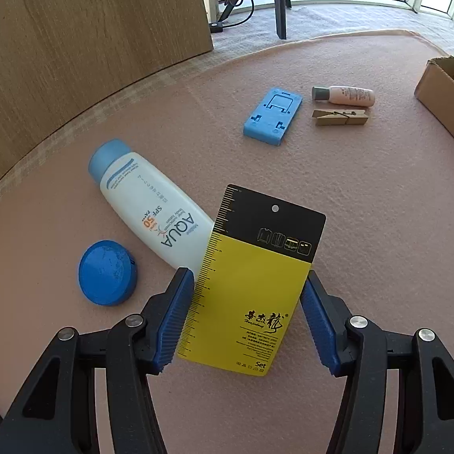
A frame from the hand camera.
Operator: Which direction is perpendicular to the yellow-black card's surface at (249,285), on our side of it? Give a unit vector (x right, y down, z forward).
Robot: (-0.15, 0.02, -0.99)
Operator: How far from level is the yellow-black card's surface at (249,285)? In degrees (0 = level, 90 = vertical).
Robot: 22 degrees
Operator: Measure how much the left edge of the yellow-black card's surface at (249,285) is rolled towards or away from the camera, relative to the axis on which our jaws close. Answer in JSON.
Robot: {"direction": "away", "degrees": 5}
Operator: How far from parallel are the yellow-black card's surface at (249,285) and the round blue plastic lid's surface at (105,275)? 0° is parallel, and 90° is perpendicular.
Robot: 20 degrees
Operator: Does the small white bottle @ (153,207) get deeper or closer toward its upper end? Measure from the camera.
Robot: deeper
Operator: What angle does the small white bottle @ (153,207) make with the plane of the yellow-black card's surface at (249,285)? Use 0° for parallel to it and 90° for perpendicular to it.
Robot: 9 degrees
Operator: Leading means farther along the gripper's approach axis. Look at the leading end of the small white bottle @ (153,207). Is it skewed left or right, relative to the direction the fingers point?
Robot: left
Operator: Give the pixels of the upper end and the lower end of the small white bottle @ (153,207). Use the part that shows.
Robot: (102,145) and (208,266)
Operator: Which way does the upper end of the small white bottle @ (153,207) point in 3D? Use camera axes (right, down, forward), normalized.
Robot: (-0.71, -0.67, 0.24)
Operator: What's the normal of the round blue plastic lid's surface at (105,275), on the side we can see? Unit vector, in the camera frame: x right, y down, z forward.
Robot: (-0.08, -0.32, -0.94)
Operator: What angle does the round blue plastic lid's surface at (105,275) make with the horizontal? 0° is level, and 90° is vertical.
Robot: 2 degrees
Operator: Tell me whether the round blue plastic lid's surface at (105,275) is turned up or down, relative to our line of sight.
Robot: up
